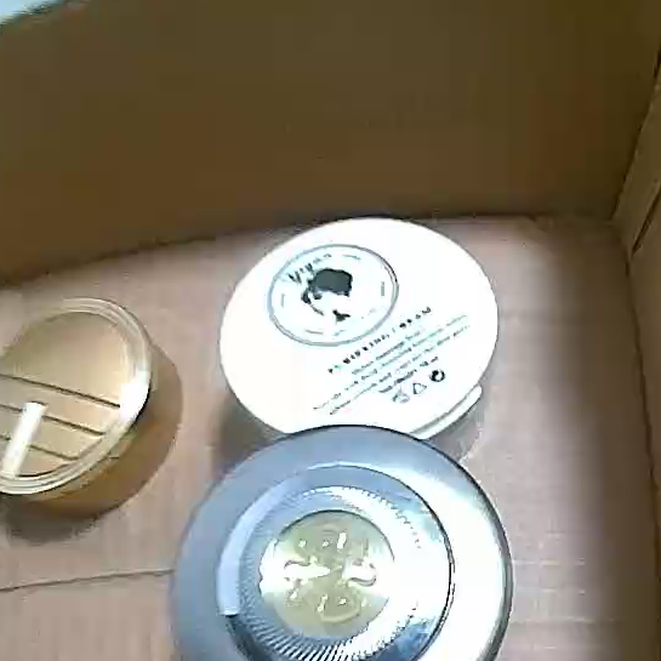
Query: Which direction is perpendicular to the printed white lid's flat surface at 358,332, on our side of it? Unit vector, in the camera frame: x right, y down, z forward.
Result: (-0.18, -0.51, -0.84)
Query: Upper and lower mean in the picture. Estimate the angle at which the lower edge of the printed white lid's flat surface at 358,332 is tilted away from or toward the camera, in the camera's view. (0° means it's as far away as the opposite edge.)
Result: toward by 31 deg
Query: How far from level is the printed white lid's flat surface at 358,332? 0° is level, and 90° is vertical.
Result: 2 deg
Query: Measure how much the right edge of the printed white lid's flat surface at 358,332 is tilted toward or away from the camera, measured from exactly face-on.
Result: toward by 9 deg
